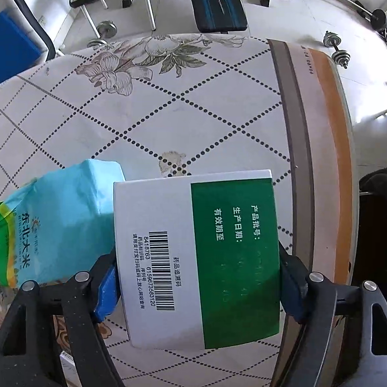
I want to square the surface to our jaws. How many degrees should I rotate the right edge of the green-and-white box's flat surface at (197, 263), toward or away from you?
turn it away from me by 1 degree
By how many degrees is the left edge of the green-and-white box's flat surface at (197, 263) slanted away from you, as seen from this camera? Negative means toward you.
0
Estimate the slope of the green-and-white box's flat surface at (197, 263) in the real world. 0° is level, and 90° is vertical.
7 degrees
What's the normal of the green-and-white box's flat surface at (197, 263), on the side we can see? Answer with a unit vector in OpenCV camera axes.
[-0.03, -0.14, -0.99]
